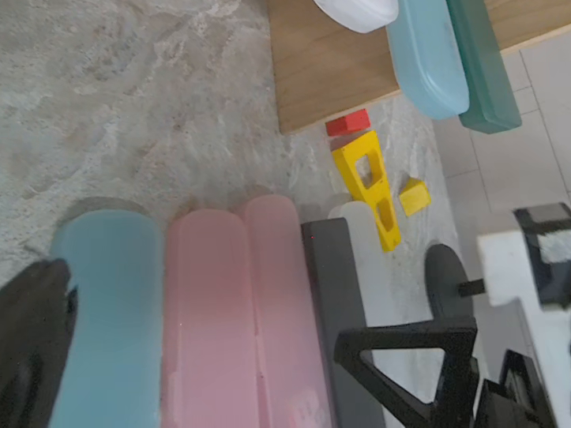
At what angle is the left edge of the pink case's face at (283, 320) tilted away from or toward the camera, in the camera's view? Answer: Toward by 44°.
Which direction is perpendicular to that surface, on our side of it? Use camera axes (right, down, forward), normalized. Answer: (0.70, -0.08, -0.71)
